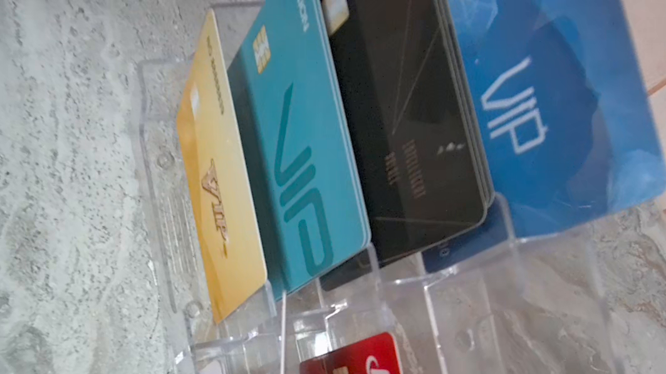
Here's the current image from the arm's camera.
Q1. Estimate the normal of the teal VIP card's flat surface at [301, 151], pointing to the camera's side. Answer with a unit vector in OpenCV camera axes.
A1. x=-0.73, y=-0.13, z=-0.68

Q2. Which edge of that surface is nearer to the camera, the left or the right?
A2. Right.

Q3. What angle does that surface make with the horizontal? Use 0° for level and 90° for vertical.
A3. 70°.

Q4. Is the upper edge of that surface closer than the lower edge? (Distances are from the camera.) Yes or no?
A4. No.

